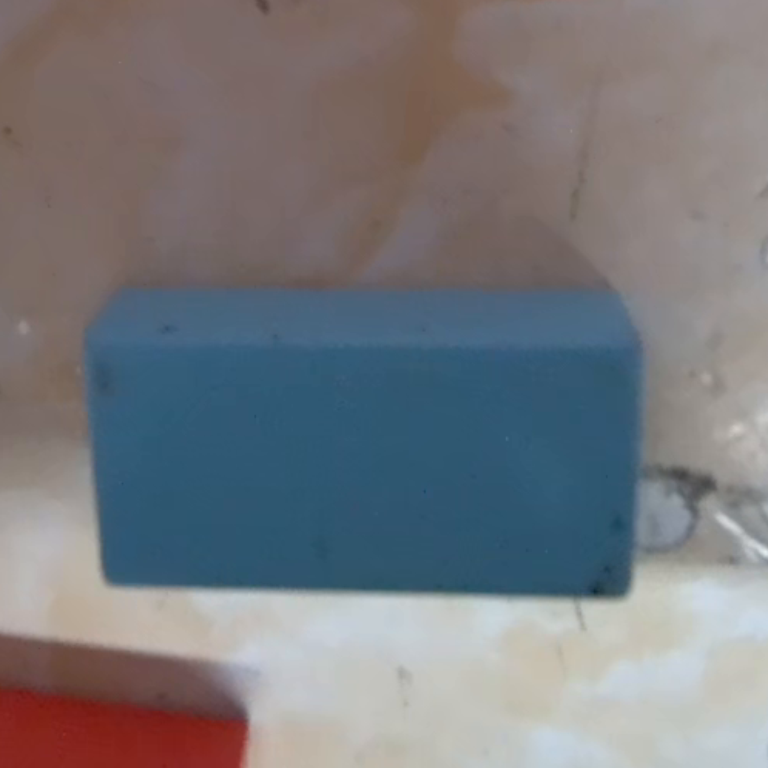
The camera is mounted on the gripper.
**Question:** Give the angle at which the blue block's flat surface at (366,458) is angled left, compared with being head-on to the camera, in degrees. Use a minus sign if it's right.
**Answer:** 4

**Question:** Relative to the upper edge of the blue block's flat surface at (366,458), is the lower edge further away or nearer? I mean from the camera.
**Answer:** Further away.

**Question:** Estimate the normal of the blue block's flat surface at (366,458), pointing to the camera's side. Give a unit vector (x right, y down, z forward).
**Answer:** (-0.04, 0.43, -0.90)

